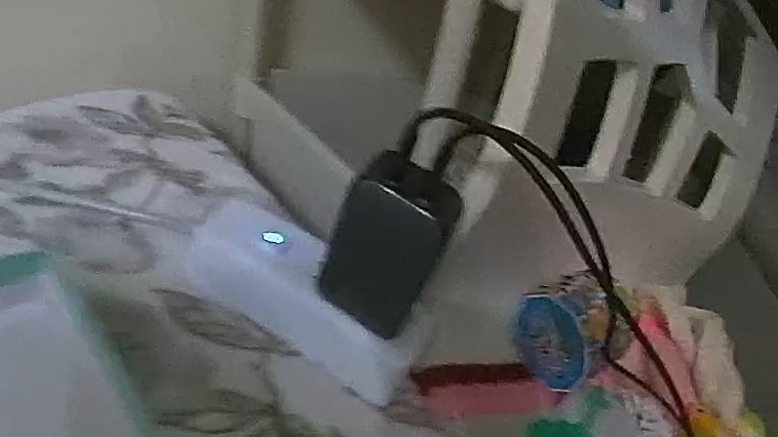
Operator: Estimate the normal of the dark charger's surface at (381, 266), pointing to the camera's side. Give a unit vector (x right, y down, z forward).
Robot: x=-0.30, y=0.41, z=-0.86
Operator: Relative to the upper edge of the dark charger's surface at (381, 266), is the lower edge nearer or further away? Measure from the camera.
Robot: Further away.
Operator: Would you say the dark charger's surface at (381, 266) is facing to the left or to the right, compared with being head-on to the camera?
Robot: Left.
